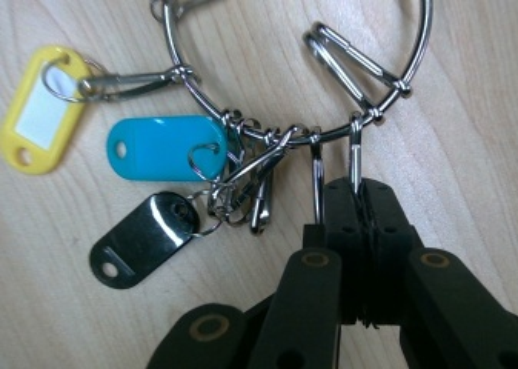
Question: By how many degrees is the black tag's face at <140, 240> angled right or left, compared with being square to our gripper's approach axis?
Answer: 1 deg right.

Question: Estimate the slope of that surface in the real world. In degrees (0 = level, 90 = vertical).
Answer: 2 deg.

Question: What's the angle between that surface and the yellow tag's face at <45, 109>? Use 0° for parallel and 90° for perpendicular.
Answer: 2 deg.

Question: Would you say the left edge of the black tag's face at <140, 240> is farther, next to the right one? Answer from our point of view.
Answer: Yes.

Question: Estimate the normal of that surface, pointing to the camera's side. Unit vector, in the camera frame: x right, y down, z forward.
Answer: (-0.17, 0.18, -0.97)

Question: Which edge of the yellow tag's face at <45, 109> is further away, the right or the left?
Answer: Left.

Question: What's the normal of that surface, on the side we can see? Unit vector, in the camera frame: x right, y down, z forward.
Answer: (-0.18, 0.15, -0.97)

